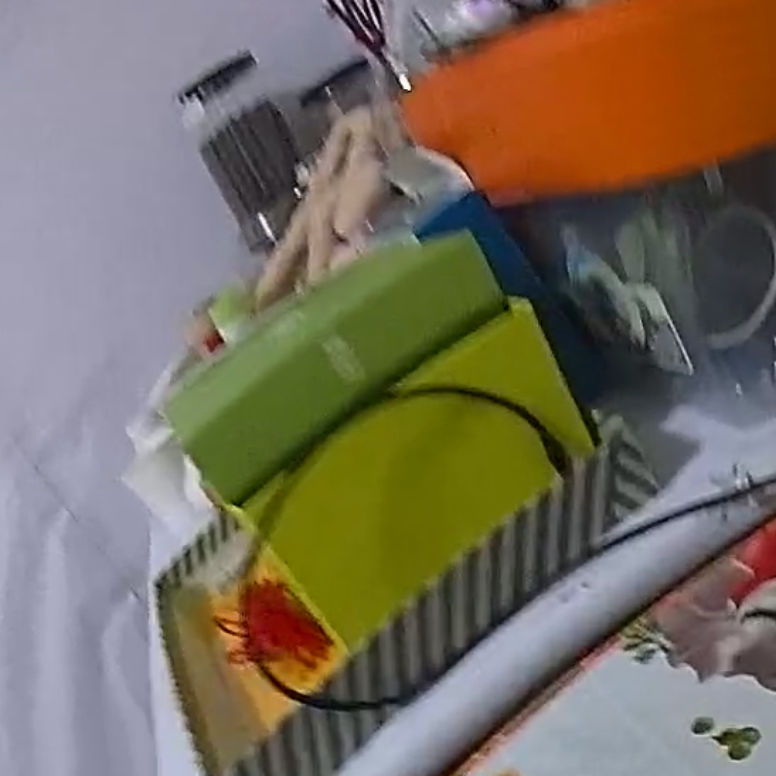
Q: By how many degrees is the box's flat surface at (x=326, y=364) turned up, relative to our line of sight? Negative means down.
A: 8
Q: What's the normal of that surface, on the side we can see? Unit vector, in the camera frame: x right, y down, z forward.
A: [0.14, -0.10, -0.98]
